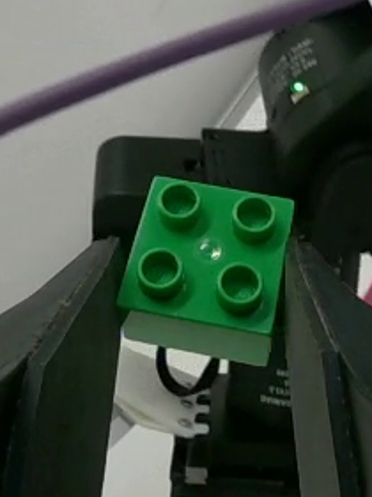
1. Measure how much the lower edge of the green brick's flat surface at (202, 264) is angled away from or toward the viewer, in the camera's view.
21 degrees toward the viewer
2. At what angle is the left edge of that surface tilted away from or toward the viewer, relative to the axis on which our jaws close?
3 degrees toward the viewer
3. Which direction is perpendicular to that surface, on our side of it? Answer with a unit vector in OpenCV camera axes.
(0.00, -0.38, -0.93)
